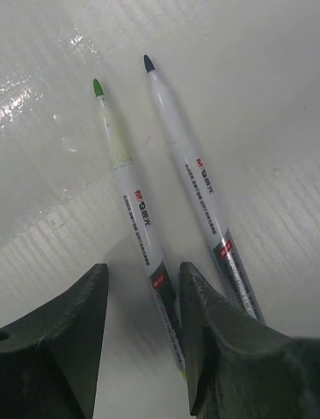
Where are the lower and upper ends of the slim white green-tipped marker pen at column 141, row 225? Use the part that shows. column 188, row 372 and column 96, row 79
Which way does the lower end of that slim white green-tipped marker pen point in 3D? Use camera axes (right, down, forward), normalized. x=0.29, y=0.95, z=0.10
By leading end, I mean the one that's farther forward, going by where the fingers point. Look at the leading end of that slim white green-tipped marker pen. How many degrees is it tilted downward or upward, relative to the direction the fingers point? 49 degrees upward
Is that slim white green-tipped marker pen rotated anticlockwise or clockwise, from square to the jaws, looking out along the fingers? Anticlockwise
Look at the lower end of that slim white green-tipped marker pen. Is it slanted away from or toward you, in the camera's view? Away from me
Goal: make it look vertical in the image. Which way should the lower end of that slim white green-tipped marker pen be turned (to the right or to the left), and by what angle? Turn it 17 degrees to the left
